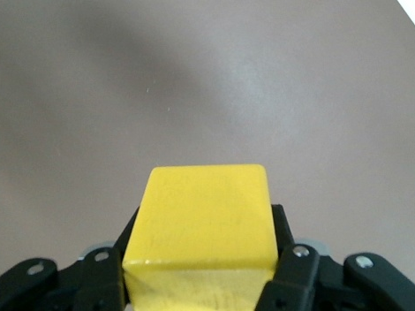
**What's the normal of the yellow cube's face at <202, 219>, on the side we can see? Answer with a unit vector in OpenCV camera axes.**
[-0.07, -0.84, -0.53]

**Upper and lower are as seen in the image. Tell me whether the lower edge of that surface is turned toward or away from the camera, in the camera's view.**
toward

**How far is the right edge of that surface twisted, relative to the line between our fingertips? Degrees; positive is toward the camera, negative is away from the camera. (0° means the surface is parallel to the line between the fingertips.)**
2

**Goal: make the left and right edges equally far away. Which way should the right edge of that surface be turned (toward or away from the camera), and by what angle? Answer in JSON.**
{"turn": "away", "degrees": 7}

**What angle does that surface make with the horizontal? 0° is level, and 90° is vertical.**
74 degrees

